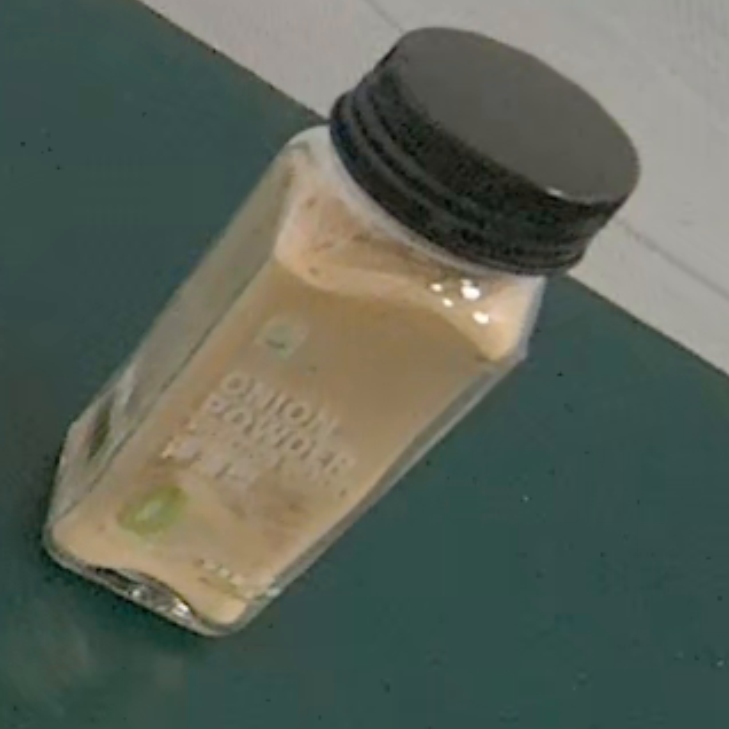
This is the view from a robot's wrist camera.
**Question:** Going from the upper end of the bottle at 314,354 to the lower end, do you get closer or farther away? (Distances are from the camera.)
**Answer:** farther away

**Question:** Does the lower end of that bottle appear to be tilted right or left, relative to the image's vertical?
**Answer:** left

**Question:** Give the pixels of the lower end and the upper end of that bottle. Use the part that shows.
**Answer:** 119,604 and 542,63

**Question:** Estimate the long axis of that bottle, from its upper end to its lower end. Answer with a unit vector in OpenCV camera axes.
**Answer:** [-0.52, 0.71, 0.47]

